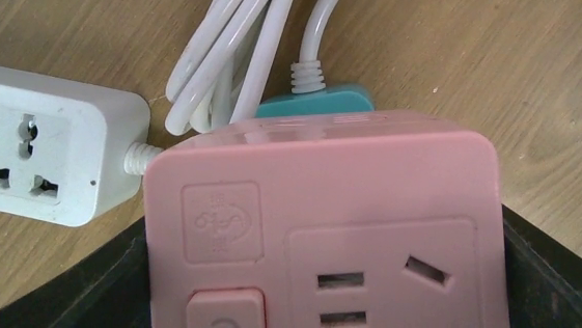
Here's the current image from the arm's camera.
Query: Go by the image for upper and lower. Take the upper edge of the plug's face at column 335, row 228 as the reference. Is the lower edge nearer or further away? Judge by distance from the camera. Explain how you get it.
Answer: Normal (right, down, forward): (-0.07, 0.22, -0.97)
Result: further away
